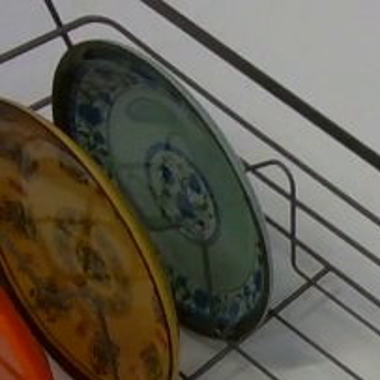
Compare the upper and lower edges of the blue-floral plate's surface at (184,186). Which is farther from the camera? the lower edge
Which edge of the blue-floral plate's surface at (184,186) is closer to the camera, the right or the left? the right edge
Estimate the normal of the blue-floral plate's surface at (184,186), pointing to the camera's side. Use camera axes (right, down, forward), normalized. [-0.58, 0.29, -0.76]
